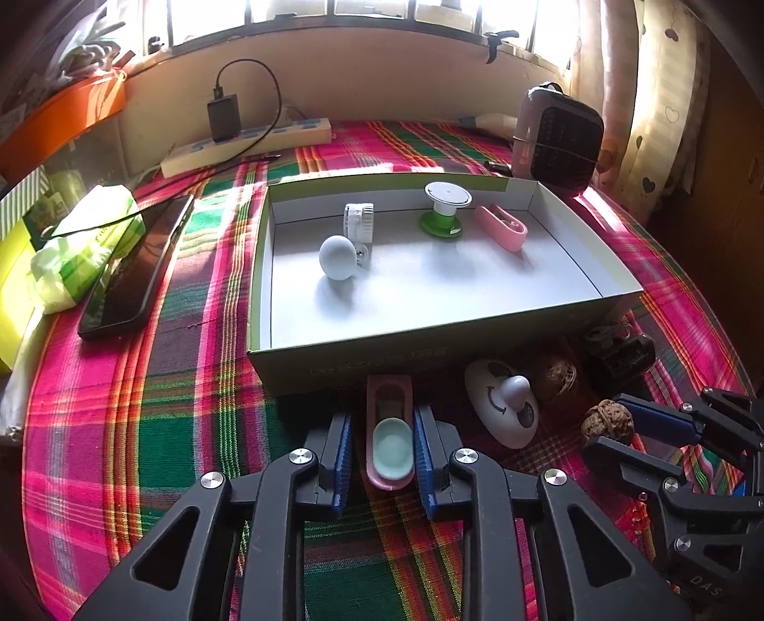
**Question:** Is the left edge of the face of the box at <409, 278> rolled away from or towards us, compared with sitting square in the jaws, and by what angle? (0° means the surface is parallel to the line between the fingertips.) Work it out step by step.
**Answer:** Normal (right, down, forward): [0.07, -0.64, -0.77]
Line between the fingertips: [1.00, 0.01, 0.01]
Result: Towards us by 3 deg

